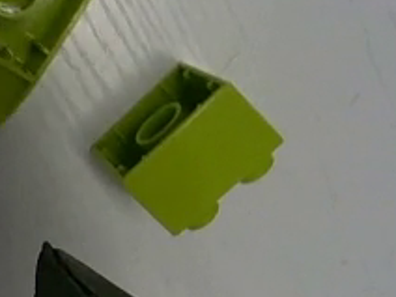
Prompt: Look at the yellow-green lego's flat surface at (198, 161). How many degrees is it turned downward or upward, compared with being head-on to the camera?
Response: Downward by 16°.

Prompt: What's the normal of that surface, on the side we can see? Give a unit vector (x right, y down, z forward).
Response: [0.32, 0.25, -0.91]

